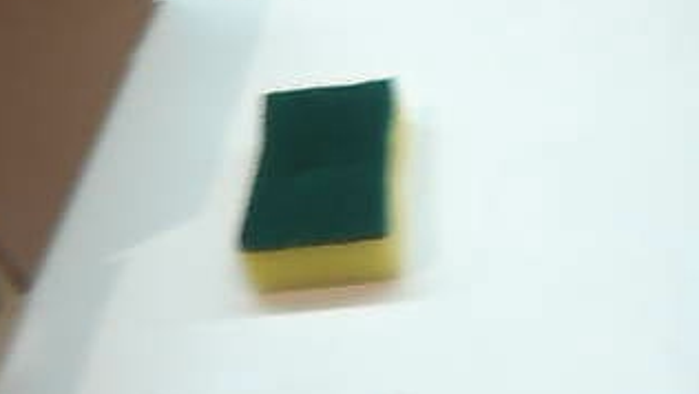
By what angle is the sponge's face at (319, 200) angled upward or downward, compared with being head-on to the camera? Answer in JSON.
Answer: {"direction": "up", "degrees": 44}
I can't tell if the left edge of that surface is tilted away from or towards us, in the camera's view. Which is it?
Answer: Away.
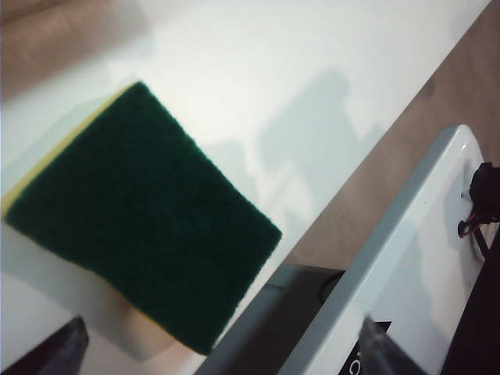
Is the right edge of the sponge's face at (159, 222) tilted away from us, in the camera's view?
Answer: Yes.
